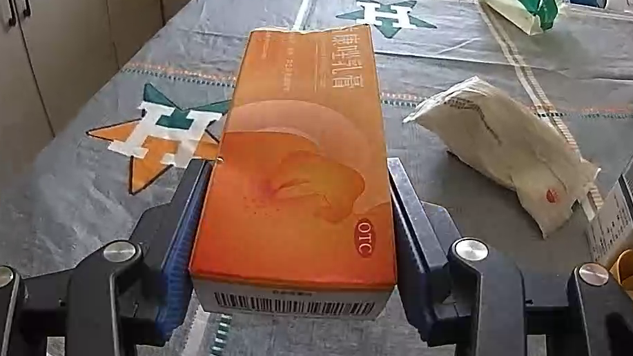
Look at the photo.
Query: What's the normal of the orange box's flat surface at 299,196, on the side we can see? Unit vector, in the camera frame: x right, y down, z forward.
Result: [0.01, -0.61, -0.79]
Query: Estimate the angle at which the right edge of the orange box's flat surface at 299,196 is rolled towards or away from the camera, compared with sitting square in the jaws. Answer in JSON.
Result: {"direction": "towards", "degrees": 2}
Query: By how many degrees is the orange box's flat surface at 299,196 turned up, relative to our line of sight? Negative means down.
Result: 35
